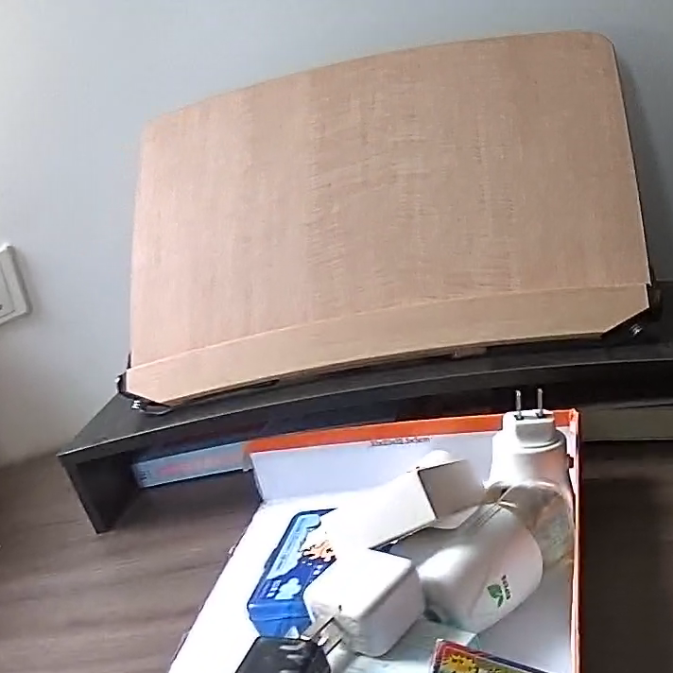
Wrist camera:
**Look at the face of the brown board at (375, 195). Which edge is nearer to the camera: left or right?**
the right edge

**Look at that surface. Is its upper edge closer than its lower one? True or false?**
false

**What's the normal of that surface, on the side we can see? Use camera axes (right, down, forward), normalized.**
(-0.31, -0.24, -0.92)

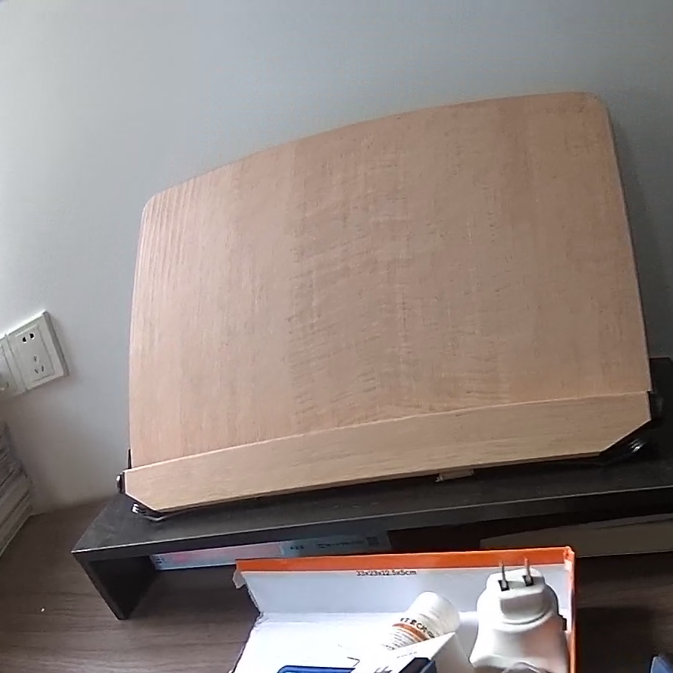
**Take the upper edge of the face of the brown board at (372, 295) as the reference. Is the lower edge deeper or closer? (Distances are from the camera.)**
closer

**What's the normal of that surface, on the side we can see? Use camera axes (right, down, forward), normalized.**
(-0.37, -0.24, -0.90)

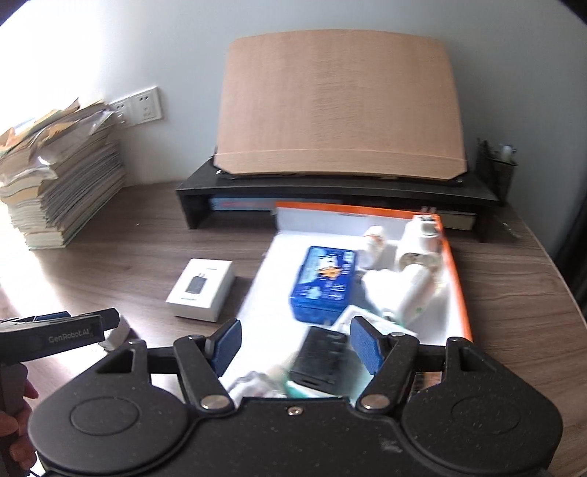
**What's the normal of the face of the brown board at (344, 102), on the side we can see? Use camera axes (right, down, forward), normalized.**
(-0.18, 0.04, -0.98)

